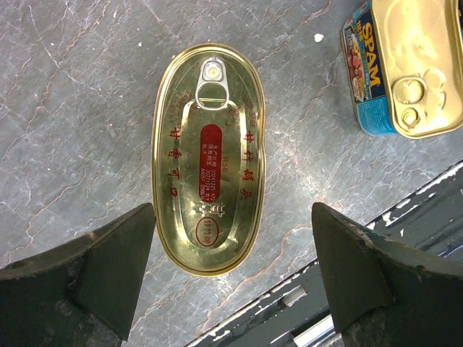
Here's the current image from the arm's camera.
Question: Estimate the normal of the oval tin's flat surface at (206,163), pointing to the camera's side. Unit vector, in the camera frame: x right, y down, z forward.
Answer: [0.05, 0.08, -1.00]

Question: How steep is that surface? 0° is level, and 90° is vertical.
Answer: 1 degree.

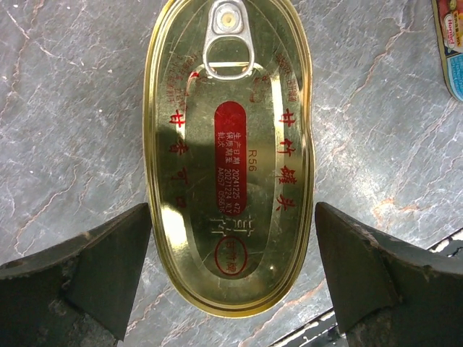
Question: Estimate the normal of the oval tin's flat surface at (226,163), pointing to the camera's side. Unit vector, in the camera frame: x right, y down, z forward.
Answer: [-0.05, 0.14, -0.99]

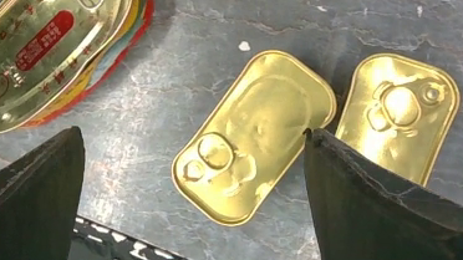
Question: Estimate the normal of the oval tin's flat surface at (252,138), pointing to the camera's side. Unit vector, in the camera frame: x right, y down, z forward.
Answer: [-0.14, 0.08, -0.99]

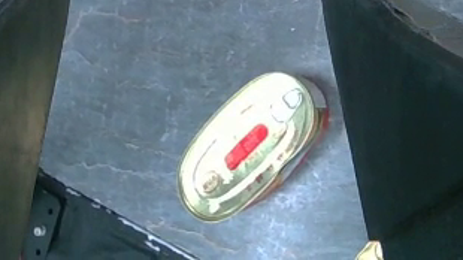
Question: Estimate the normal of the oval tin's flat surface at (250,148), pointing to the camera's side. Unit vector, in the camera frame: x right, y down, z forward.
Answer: [-0.42, 0.09, -0.90]

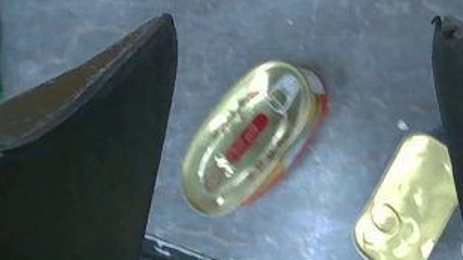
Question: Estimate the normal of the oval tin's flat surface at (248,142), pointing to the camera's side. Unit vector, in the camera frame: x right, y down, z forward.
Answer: [-0.48, 0.05, -0.88]

